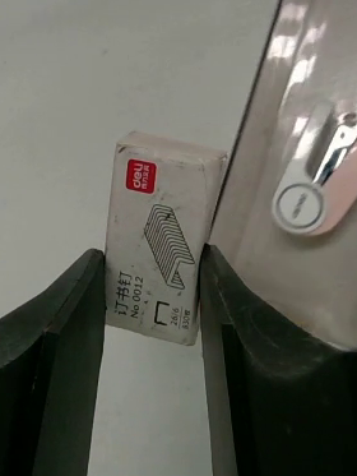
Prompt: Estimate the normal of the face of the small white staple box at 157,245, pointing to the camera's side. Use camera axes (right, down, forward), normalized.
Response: x=-0.27, y=0.31, z=-0.91

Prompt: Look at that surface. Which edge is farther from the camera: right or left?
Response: the left edge

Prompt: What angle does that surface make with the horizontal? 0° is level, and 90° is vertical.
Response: 22°

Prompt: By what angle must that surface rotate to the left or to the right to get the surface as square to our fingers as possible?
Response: turn it 20° to the right

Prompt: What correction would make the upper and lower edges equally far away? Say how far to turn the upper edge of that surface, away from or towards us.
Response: turn it 20° away from us

